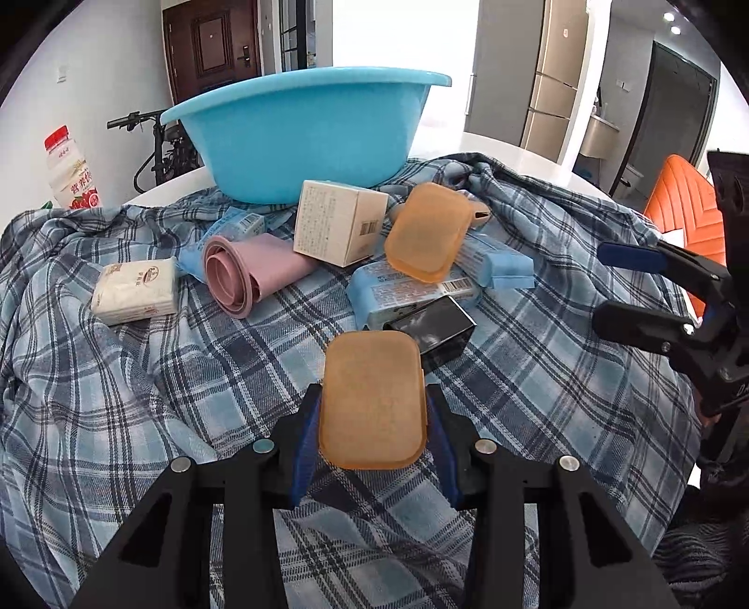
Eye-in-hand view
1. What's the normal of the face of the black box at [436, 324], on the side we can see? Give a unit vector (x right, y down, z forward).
x=-0.04, y=-0.63, z=-0.78
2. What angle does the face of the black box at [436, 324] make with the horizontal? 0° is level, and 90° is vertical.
4 deg
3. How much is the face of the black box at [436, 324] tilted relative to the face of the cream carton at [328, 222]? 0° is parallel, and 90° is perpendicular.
60 deg
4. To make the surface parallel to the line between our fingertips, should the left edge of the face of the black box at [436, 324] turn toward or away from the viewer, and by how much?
Turn it toward the viewer by 3 deg
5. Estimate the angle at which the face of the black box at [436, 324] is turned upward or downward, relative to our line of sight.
Up by 36 deg
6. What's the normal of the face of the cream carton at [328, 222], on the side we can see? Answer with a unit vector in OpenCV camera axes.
x=-0.37, y=0.31, z=-0.88
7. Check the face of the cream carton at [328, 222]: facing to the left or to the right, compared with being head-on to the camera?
Left
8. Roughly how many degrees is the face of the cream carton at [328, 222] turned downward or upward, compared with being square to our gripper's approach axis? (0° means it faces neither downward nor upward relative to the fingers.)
Down by 7 deg
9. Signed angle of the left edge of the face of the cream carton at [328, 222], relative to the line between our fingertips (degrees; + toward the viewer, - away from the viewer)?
-22
